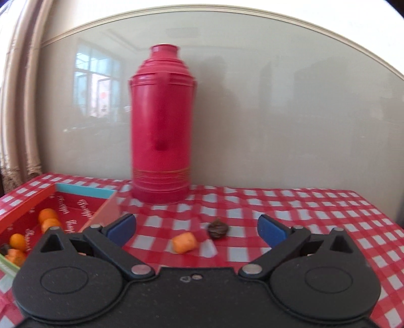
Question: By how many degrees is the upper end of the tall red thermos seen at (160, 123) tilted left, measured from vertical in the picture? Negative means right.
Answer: -1

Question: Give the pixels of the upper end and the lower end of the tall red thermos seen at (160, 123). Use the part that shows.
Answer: (163, 43) and (162, 204)

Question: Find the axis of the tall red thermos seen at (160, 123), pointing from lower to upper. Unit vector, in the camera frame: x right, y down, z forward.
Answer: (0.05, -0.96, -0.29)

